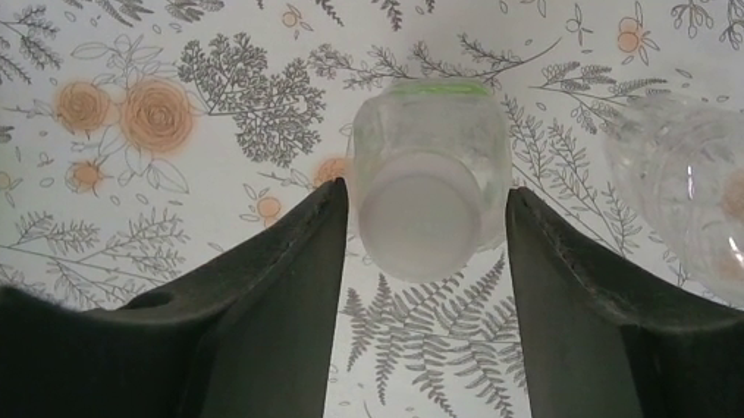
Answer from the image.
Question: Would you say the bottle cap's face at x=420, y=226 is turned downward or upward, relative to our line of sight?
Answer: downward

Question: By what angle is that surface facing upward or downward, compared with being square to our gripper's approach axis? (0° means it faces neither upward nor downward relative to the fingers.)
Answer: 27 degrees upward

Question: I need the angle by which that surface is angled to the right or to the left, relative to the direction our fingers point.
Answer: 1 degree to the left

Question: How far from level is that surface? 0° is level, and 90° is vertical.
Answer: 15 degrees

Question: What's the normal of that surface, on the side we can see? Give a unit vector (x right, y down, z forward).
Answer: x=-0.11, y=0.52, z=-0.85

